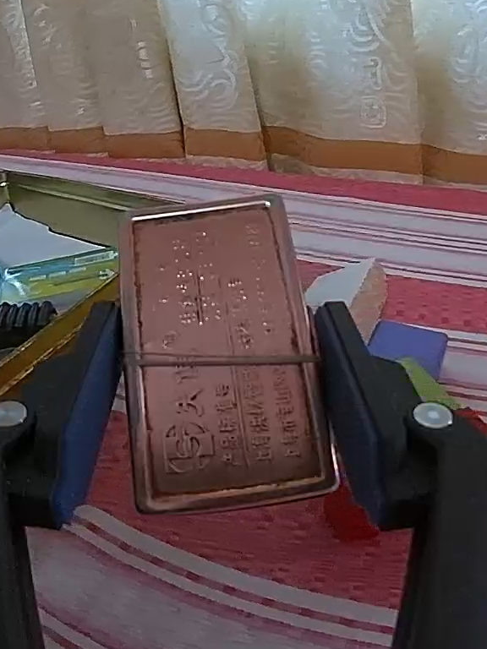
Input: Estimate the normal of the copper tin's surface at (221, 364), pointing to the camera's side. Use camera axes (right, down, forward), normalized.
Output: [0.00, -0.37, -0.93]
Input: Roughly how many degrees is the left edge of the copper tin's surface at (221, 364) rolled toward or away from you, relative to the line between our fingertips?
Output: 3° away from me
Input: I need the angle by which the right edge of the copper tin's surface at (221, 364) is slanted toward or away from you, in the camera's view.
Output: 2° toward me
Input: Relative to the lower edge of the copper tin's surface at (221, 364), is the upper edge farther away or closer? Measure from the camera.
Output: farther away
